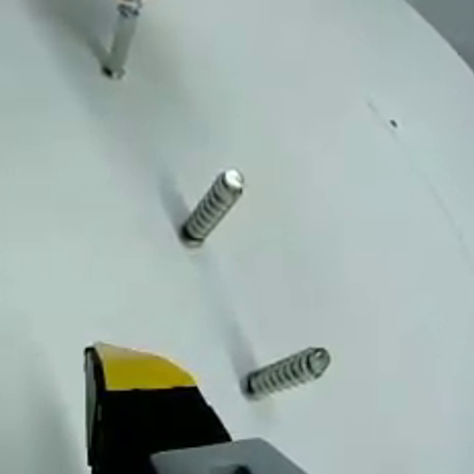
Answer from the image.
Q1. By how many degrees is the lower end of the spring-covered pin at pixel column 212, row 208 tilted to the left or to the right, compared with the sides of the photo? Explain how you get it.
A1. Ends: lower column 185, row 244; upper column 239, row 172
Result: Left by 37 deg

